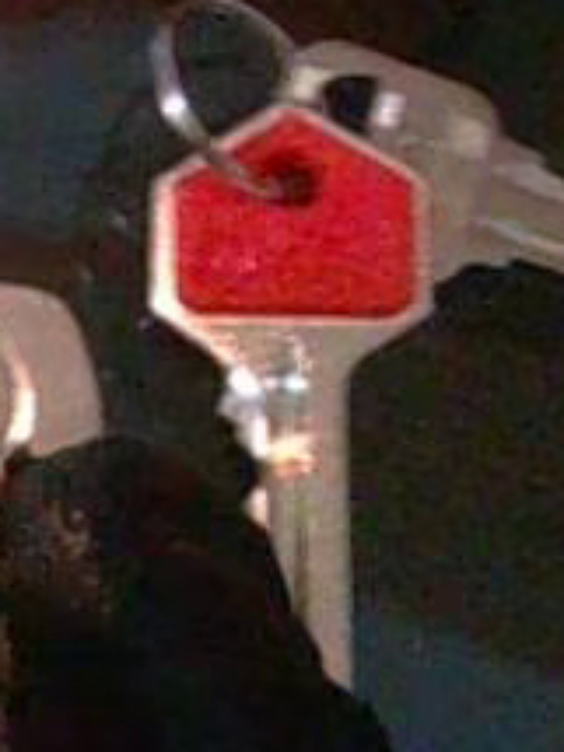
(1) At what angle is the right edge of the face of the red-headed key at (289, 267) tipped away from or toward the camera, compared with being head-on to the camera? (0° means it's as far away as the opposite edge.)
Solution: away by 17°
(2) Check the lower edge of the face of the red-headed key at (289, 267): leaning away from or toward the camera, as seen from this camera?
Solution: toward
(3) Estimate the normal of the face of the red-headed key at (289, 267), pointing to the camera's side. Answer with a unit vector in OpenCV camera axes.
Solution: [0.26, -0.32, -0.91]
